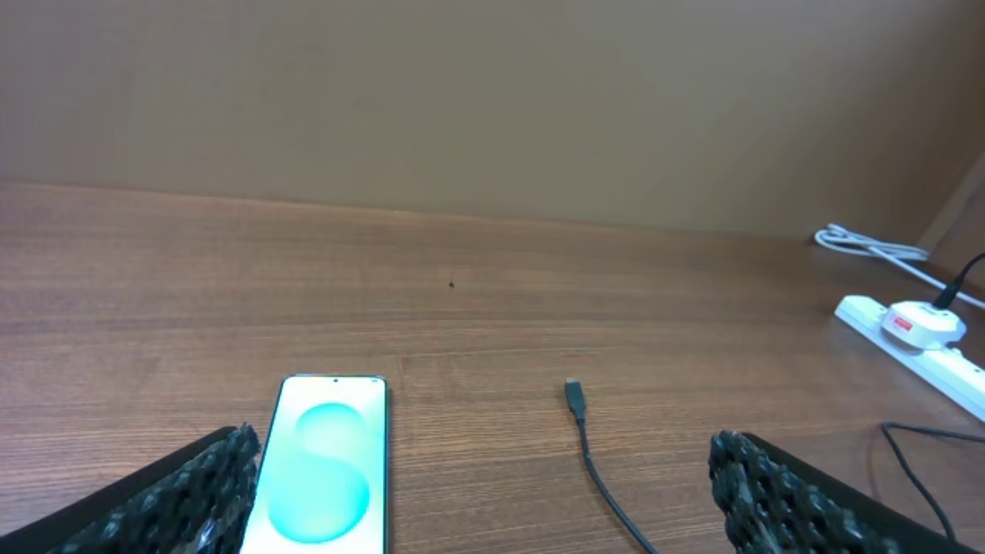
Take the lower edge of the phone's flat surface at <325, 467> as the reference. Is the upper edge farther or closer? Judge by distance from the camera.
Farther.

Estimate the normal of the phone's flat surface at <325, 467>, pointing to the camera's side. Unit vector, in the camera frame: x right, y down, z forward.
x=0.17, y=-0.85, z=-0.49

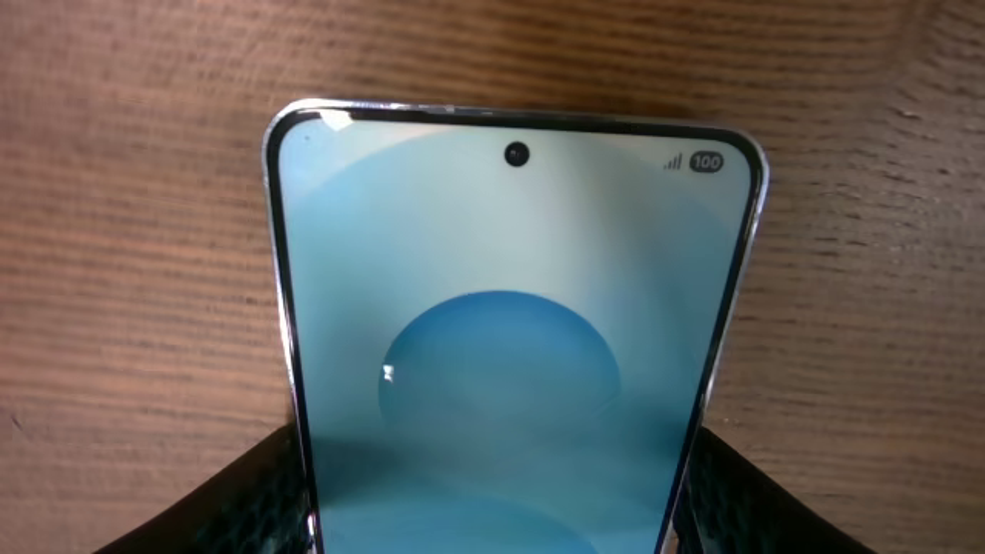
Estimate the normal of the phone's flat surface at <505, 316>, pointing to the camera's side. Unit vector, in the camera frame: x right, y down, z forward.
x=0.02, y=0.35, z=-0.94

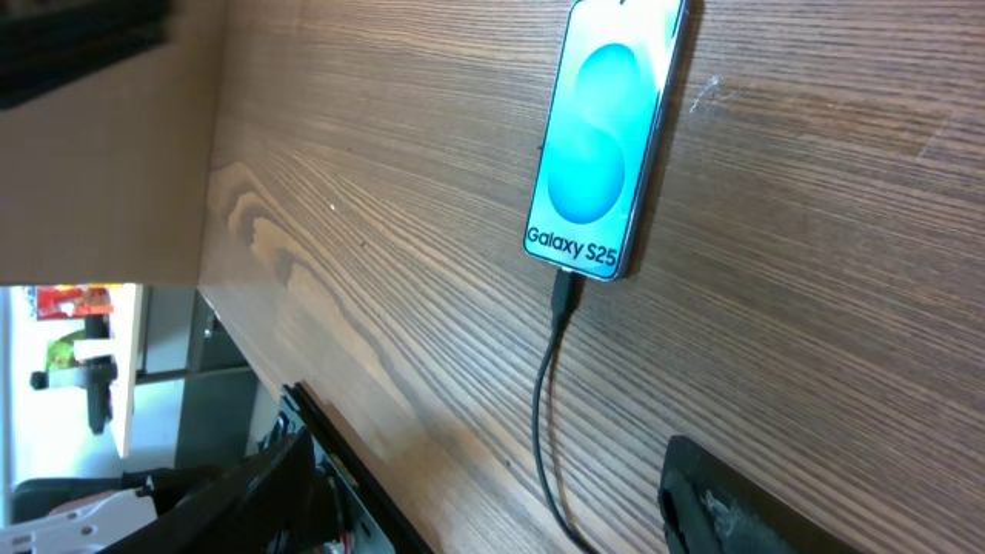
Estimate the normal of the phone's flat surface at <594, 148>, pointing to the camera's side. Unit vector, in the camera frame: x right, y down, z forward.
x=-0.71, y=0.00, z=-0.70

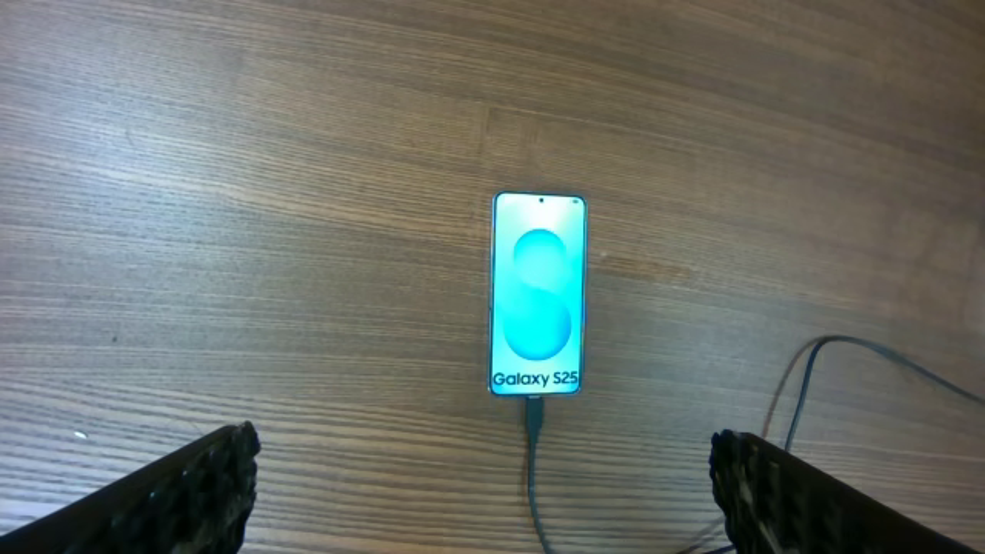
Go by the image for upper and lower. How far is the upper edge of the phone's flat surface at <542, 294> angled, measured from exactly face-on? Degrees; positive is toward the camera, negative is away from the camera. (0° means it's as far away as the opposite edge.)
3

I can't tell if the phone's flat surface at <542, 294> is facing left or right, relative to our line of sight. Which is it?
Right.

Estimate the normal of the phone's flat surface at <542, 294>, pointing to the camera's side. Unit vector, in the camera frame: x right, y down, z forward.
x=0.19, y=0.02, z=-0.98

